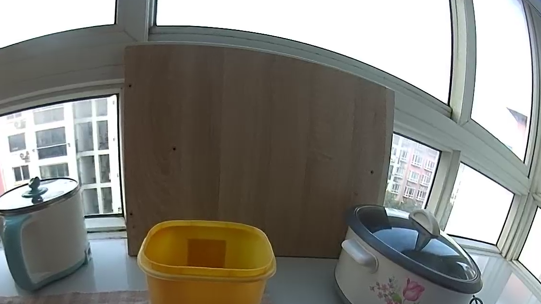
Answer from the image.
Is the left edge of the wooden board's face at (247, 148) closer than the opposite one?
Yes

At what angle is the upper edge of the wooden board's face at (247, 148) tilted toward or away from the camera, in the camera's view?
Toward by 1°

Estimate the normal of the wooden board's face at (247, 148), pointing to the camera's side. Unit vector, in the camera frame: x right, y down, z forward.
(0.31, 0.04, -0.95)

